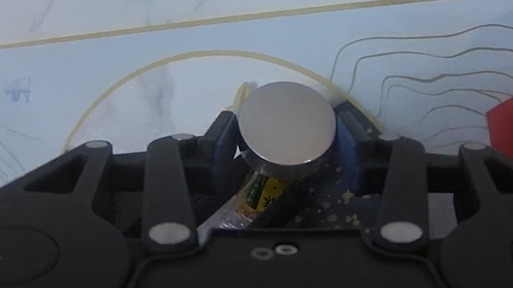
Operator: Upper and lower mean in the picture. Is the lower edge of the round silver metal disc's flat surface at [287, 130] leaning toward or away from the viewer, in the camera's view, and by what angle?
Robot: 23° toward.
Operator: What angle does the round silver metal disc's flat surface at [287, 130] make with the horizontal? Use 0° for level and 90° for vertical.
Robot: 24°.
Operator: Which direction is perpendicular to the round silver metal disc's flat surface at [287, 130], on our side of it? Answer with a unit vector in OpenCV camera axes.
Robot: [0.01, -0.36, -0.93]
